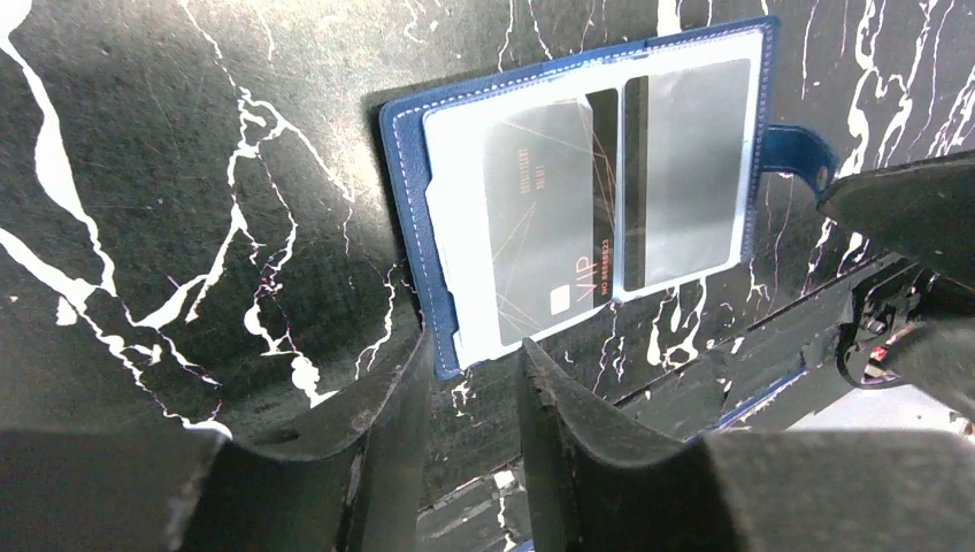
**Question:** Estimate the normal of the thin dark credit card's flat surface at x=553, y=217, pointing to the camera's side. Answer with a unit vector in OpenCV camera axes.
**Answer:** [0.49, 0.38, -0.79]

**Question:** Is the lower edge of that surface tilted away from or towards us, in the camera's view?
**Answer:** Away from us.

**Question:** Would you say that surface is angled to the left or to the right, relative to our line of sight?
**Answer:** To the right.

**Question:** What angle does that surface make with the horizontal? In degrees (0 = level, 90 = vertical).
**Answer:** 0°.

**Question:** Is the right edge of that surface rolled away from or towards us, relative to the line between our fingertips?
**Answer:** Away from us.

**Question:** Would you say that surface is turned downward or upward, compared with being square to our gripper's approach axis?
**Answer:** Upward.

